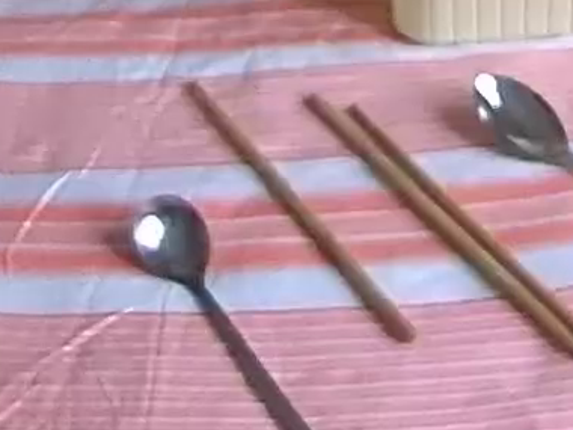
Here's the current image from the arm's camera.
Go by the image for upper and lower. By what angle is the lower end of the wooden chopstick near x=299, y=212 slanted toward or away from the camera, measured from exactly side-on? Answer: 43° toward the camera
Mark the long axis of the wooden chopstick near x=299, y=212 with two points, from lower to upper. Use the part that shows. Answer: x=413, y=339 and x=189, y=81
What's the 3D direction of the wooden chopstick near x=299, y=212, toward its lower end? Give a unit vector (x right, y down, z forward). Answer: x=0.48, y=0.57, z=-0.67
